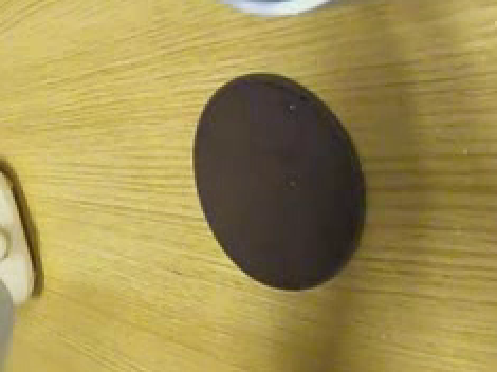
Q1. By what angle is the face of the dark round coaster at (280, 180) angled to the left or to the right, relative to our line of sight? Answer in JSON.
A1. {"direction": "left", "degrees": 41}

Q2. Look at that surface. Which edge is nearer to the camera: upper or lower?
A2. Upper.

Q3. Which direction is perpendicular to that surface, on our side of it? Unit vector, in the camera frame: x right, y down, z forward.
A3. (-0.68, 0.22, -0.70)

